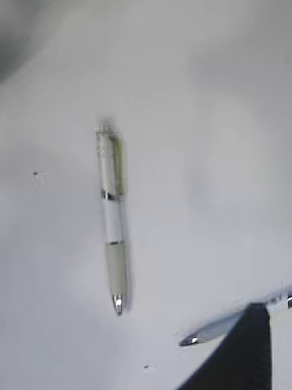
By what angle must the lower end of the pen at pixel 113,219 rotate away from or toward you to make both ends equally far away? Turn it 1 degree away from me.
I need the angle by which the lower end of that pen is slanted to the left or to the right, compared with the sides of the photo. 4 degrees right.
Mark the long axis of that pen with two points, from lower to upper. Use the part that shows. 119,315 and 106,123
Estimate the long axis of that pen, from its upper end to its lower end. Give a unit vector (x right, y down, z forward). (0.06, 1.00, -0.07)
